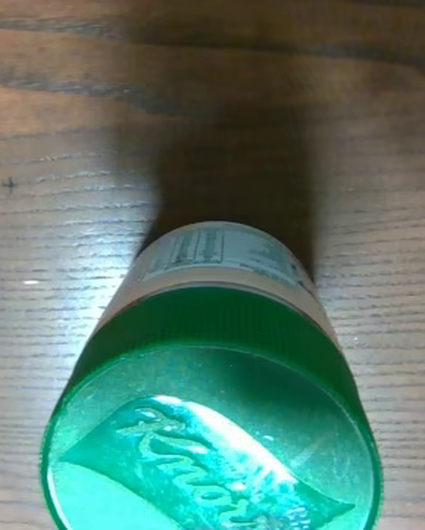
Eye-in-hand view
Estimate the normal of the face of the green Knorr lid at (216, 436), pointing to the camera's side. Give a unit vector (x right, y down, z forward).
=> (-0.02, 0.25, -0.97)
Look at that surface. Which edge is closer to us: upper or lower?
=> Upper.
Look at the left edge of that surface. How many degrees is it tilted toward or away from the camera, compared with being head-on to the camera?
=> 1° away.
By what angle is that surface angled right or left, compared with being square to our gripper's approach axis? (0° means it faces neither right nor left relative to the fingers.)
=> 4° left.
